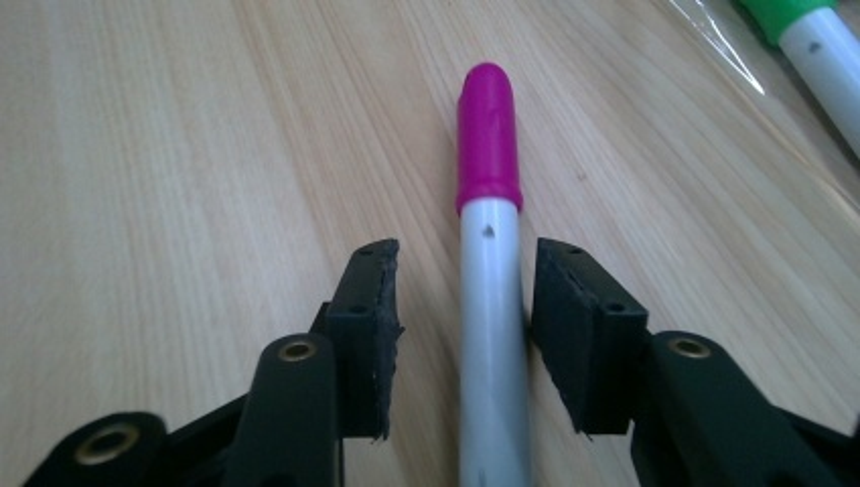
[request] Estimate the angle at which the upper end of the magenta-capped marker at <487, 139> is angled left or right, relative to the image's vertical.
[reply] 3 deg left.
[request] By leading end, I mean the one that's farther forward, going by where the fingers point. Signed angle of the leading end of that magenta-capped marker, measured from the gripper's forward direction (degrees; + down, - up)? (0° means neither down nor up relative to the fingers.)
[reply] -45
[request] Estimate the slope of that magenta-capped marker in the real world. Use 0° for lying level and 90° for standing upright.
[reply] 4 deg.
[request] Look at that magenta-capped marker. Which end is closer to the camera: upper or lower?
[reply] Lower.
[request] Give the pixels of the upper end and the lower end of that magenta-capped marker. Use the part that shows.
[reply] <483, 63> and <491, 210>
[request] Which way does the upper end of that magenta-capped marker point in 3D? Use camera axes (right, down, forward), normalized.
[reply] (0.02, -0.89, 0.45)
